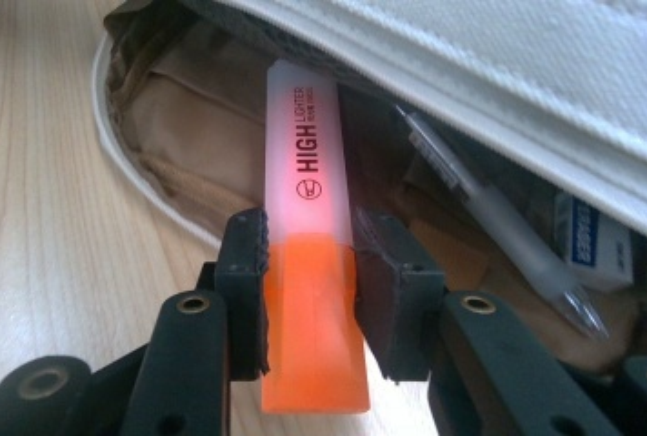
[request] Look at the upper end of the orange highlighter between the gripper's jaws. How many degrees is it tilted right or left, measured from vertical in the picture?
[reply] 3° left.
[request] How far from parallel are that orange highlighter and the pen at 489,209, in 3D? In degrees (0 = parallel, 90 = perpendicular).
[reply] 30°.
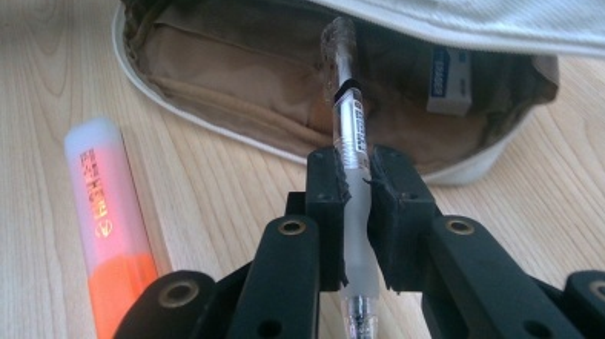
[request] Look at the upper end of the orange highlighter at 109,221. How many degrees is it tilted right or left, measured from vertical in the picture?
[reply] 12° left.
